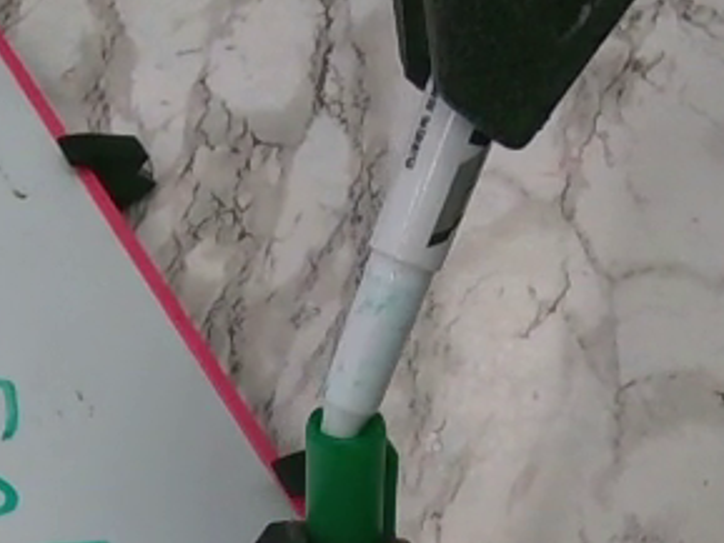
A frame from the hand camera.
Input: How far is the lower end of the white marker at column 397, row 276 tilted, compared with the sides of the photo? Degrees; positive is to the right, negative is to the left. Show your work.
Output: Ends: lower column 335, row 437; upper column 463, row 106
Result: -21
